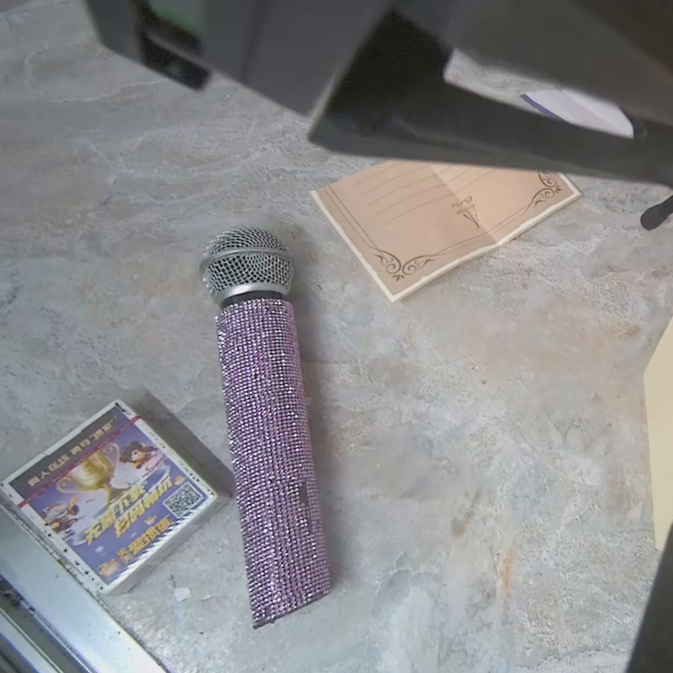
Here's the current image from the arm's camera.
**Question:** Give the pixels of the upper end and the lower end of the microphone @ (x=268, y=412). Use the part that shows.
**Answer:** (x=244, y=227) and (x=293, y=611)

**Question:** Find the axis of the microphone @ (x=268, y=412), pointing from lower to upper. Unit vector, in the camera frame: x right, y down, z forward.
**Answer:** (-0.18, -0.91, 0.36)

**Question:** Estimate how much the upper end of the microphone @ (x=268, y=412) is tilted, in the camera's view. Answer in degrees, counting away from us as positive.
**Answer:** 18

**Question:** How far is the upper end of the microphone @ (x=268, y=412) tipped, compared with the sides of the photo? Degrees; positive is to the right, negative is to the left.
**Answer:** -7

